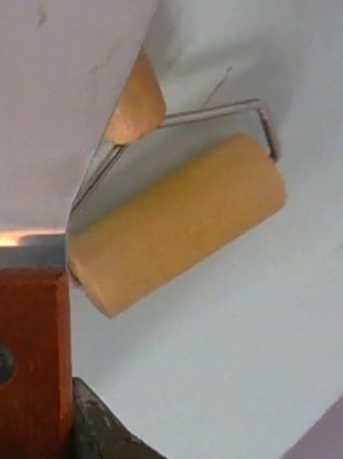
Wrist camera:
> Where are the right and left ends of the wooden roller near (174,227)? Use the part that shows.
(272,159) and (83,289)
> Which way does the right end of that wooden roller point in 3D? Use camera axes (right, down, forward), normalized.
x=0.79, y=-0.55, z=0.28
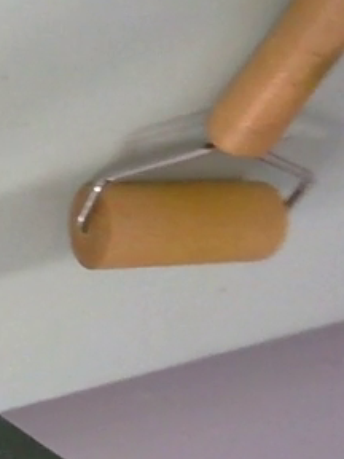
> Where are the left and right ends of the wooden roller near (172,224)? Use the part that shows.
(70,229) and (287,219)
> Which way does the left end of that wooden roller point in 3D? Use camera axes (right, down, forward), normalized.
x=-0.83, y=0.03, z=-0.56
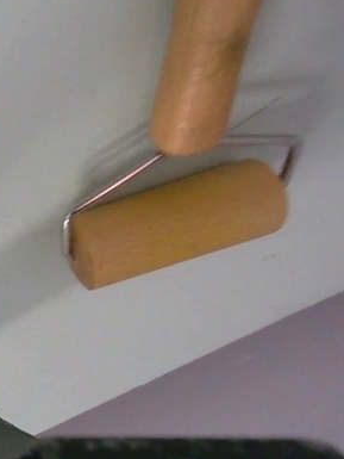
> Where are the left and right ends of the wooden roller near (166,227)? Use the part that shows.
(69,258) and (284,188)
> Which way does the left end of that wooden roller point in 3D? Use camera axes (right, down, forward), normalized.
x=-0.84, y=0.30, z=-0.46
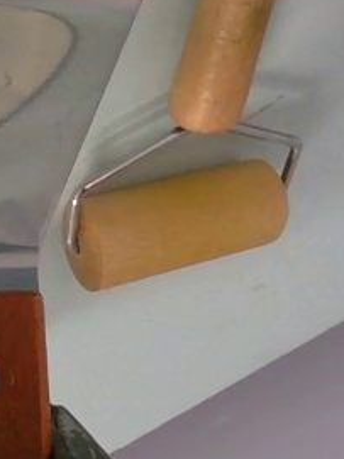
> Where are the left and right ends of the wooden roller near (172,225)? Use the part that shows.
(67,257) and (285,191)
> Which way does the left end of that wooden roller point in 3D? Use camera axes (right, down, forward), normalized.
x=-0.83, y=0.25, z=-0.50
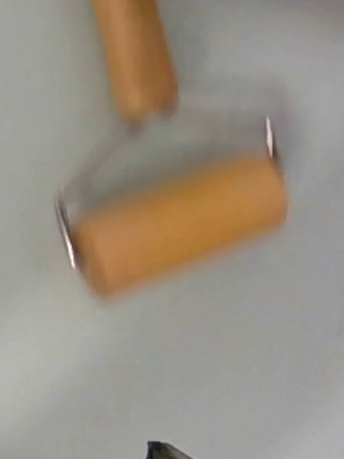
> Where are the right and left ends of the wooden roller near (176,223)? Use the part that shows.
(282,178) and (79,265)
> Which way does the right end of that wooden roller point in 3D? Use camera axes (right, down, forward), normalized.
x=0.83, y=-0.34, z=0.43
